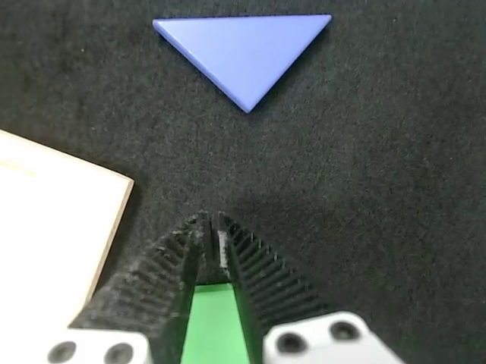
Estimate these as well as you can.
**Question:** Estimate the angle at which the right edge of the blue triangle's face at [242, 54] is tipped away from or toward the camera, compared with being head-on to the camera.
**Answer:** away by 4 degrees

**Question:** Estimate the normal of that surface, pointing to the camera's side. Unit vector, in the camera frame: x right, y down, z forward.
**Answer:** x=0.07, y=0.08, z=-0.99

